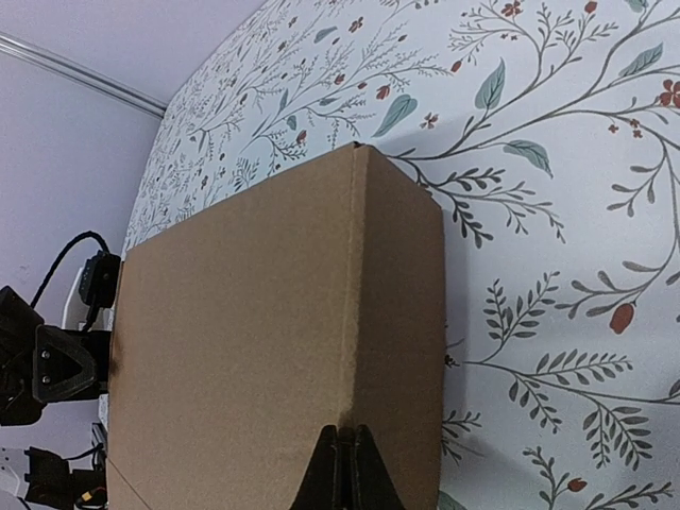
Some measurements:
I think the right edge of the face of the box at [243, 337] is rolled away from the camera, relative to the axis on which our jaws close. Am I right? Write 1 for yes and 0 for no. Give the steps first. Normal (right, down, forward): [-0.65, -0.27, -0.71]
Line between the fingertips: [1.00, -0.02, -0.01]
Result: 0
